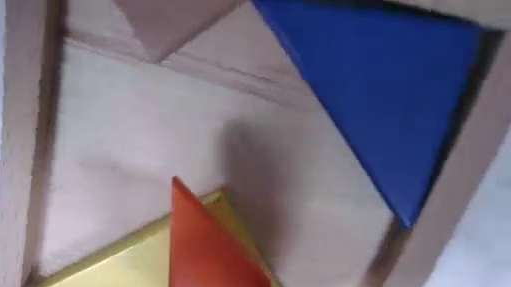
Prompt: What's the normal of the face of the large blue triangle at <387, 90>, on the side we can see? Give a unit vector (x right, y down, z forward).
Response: x=0.04, y=0.24, z=-0.97

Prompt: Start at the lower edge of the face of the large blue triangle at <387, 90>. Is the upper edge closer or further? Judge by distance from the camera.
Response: closer

